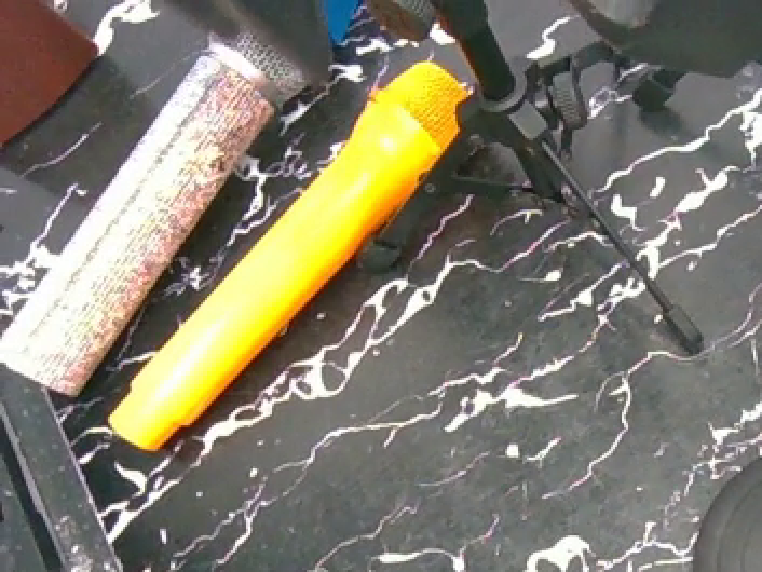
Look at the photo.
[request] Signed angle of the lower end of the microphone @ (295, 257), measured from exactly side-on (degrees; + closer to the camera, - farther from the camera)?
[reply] -5
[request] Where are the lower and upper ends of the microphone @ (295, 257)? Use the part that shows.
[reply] (132, 444) and (454, 75)
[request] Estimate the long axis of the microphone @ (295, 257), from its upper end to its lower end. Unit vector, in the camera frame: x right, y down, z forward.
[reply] [-0.65, 0.75, 0.05]
